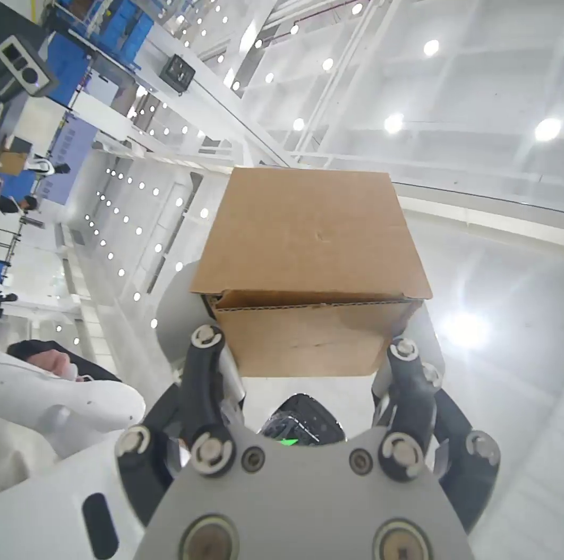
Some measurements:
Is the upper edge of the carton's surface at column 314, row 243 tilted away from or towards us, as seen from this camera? away
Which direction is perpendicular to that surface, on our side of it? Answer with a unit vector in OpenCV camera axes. x=-0.05, y=-0.59, z=-0.81
